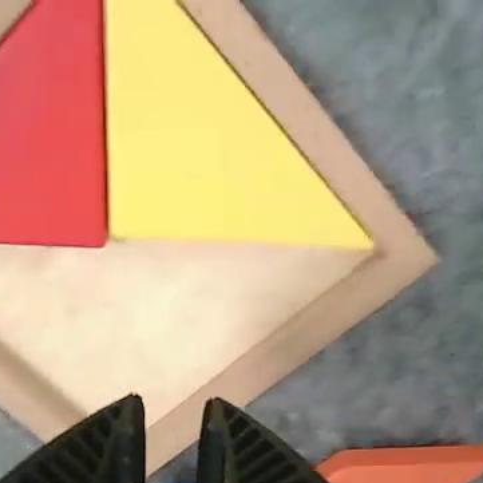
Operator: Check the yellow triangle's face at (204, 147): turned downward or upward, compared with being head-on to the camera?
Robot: down
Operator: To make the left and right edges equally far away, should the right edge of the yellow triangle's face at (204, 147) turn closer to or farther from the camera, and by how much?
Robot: turn it closer to the camera by 2°
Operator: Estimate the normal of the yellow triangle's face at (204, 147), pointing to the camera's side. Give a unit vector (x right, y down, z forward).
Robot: [0.08, 0.31, -0.95]
